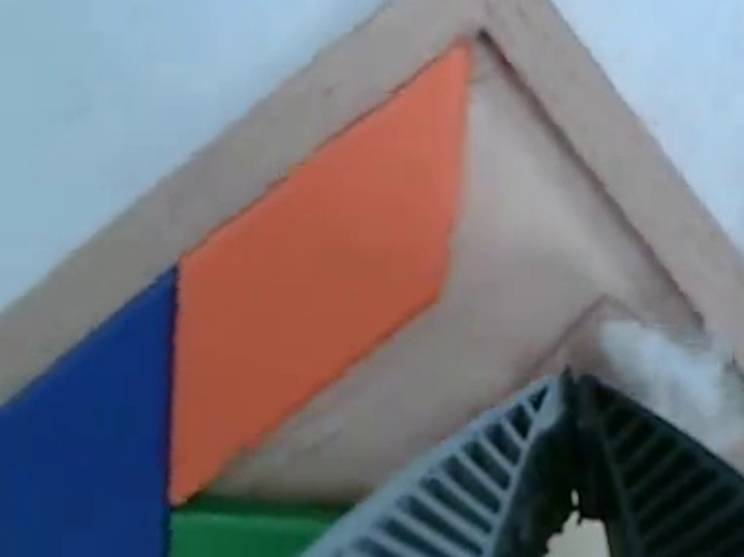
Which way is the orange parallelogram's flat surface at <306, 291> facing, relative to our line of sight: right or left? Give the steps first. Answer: Normal (right, down, forward): [-0.21, 0.13, -0.97]
Result: Left.
